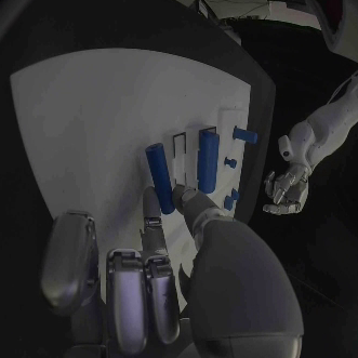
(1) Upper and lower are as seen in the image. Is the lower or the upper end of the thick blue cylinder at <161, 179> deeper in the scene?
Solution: Lower
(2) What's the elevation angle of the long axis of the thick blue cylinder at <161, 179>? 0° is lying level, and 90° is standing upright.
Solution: 4°
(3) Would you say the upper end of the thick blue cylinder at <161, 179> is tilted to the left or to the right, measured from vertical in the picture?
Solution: Left
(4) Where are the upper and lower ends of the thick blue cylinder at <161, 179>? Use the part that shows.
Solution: <154, 144> and <168, 214>
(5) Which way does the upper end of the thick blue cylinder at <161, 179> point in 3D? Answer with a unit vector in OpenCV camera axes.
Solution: x=-0.16, y=-0.89, z=-0.42
